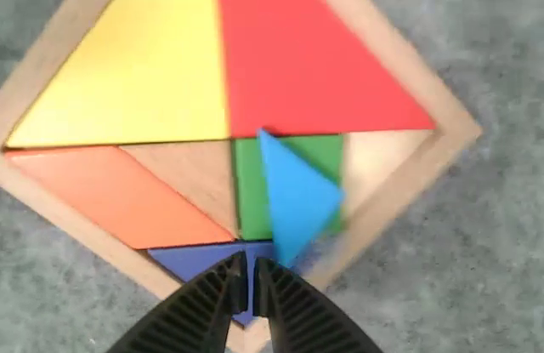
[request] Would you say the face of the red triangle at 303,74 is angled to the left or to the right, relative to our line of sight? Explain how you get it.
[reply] Normal (right, down, forward): (0.09, 0.23, -0.97)
Result: To the right.
